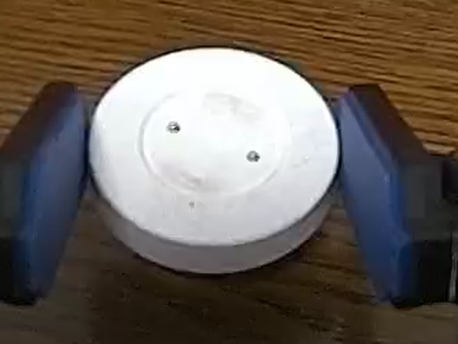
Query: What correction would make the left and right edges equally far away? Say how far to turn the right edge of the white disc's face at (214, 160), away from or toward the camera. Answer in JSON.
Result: {"turn": "toward", "degrees": 1}
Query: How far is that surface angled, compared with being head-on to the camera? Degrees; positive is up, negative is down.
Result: 39
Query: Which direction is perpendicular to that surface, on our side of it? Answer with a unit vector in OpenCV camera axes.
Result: (0.02, -0.63, -0.78)
